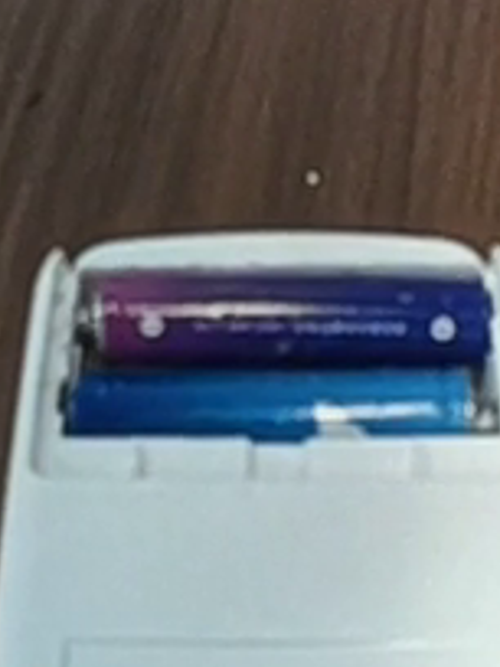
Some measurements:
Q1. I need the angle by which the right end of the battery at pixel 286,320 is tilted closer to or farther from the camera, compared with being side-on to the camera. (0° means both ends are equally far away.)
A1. closer by 2 degrees

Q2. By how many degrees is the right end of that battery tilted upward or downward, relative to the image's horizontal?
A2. down by 1 degree

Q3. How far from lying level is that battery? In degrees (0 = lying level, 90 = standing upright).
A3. 18 degrees

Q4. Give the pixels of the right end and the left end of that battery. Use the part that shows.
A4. 489,323 and 83,318

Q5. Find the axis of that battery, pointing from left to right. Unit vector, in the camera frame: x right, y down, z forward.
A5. [1.00, 0.01, -0.07]

